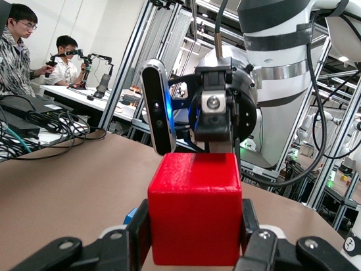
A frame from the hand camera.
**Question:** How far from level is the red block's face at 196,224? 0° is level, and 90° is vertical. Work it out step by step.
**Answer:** Normal (right, down, forward): (-0.13, 0.31, -0.94)
Up: (0.34, -0.92, -0.18)
Result: 81°

